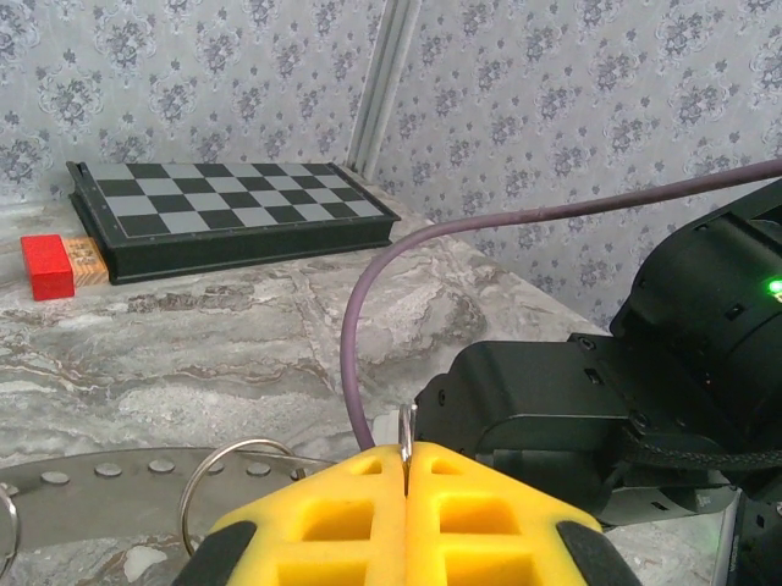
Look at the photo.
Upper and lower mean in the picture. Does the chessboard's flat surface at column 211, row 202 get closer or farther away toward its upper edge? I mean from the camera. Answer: farther away
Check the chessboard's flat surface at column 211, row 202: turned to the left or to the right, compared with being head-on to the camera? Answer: right
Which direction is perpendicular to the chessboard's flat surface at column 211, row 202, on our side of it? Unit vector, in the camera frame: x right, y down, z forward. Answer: x=0.28, y=-0.79, z=-0.54
